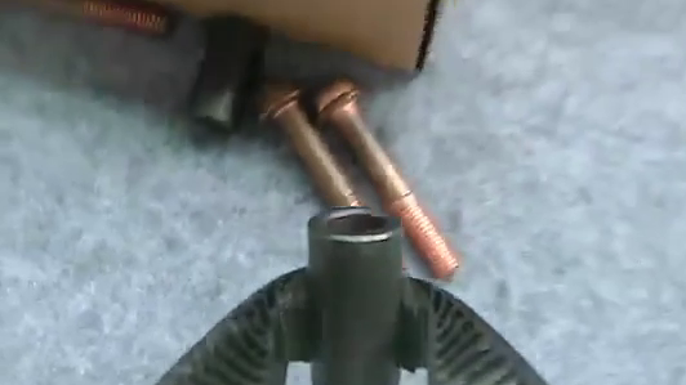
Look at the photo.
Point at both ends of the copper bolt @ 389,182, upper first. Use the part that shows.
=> 326,88 and 452,276
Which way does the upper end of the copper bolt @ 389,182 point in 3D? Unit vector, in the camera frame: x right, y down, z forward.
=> [-0.55, -0.83, 0.06]
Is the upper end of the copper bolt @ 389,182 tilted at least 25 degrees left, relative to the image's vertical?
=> Yep.
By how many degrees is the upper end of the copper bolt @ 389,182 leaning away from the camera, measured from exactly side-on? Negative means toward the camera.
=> 2
